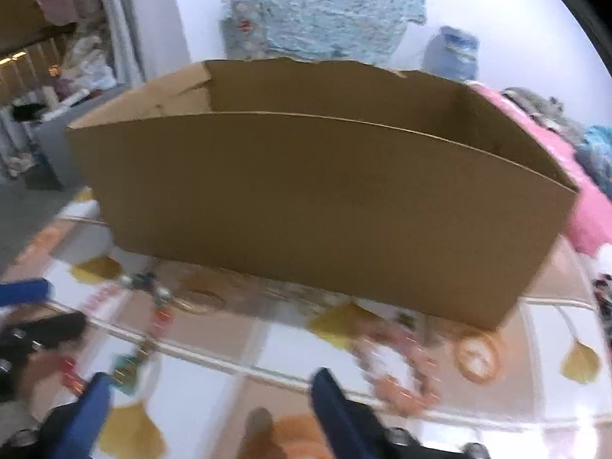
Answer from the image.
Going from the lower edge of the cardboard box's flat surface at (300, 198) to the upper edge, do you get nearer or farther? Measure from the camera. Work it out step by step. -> Normal (right, down, forward): [-0.20, 0.63, -0.75]
Result: nearer
